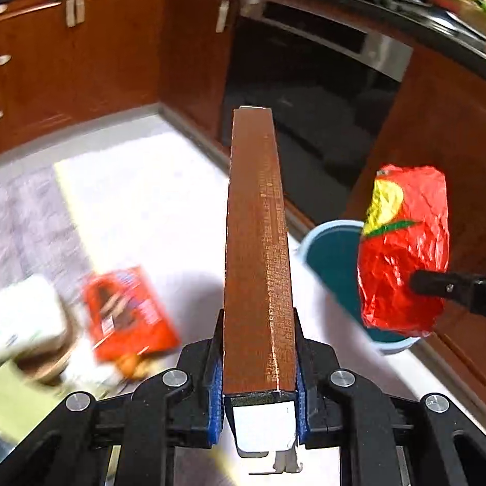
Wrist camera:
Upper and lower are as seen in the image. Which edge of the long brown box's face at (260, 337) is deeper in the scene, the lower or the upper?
The upper edge
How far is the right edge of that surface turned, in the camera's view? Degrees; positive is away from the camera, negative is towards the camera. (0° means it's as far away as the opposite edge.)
-1
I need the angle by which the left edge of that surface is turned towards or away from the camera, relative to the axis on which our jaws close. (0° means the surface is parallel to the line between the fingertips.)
3 degrees away from the camera
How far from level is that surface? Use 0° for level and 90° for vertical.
12 degrees
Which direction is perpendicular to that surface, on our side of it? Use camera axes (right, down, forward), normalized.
x=-0.06, y=-0.65, z=-0.75
